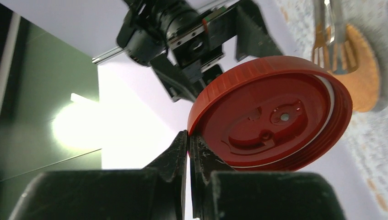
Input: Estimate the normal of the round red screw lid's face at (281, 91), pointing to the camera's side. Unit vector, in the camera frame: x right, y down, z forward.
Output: (0.11, 0.61, -0.78)
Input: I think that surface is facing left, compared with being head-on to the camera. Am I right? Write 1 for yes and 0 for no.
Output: 0
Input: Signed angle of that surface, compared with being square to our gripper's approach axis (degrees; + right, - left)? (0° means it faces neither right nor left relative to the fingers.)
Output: 7
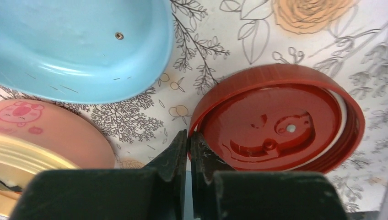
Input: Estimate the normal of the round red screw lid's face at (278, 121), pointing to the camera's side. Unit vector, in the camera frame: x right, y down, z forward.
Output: (-0.02, 0.64, -0.76)
